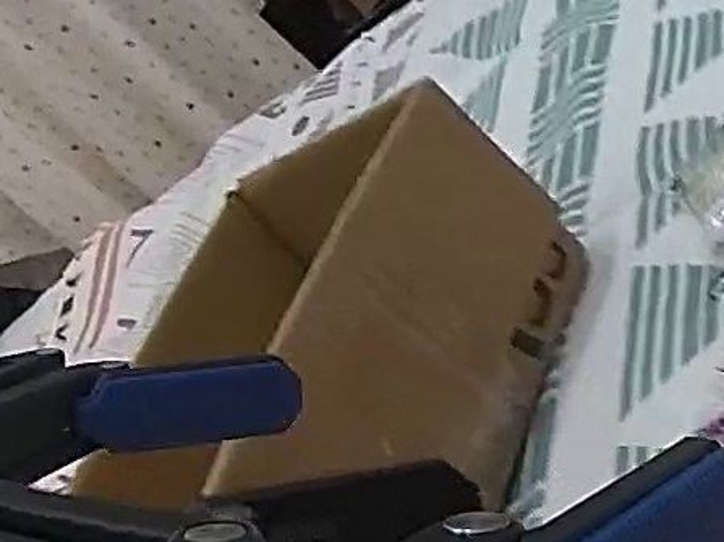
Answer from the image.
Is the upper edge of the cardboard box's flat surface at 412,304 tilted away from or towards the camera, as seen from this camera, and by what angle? 17° away.
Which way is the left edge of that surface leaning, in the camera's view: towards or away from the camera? Towards.
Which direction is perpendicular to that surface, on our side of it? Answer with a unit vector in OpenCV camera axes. x=0.53, y=-0.26, z=-0.81
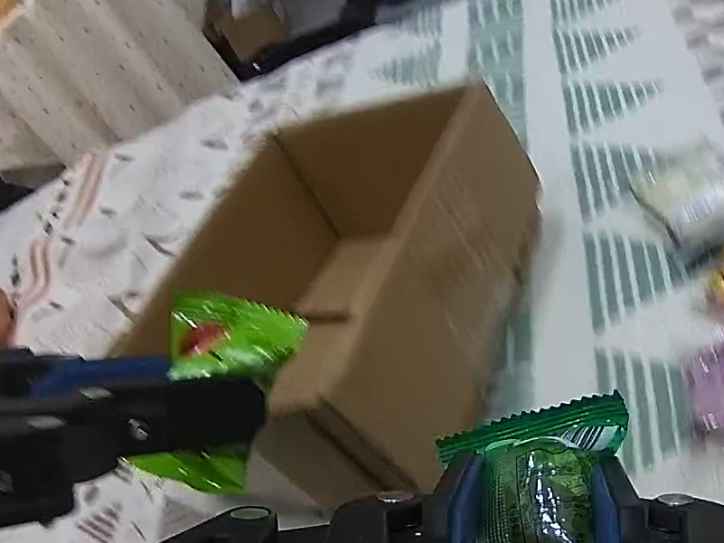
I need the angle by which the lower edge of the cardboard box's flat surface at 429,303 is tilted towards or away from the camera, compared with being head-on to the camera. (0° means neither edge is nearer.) 9° towards.
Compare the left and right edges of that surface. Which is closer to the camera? Left.
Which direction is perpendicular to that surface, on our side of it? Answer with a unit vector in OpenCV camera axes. x=0.76, y=-0.11, z=-0.64
